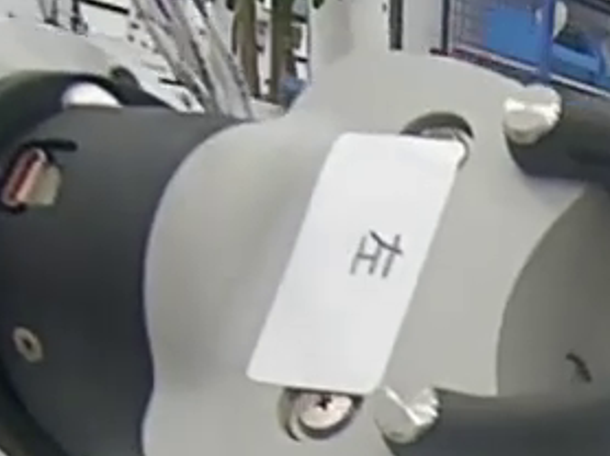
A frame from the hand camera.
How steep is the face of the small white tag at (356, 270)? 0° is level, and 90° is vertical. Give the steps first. Normal (right, down, forward): [-0.51, -0.62, -0.60]
Up: [0.11, -0.98, -0.16]
Result: 50°
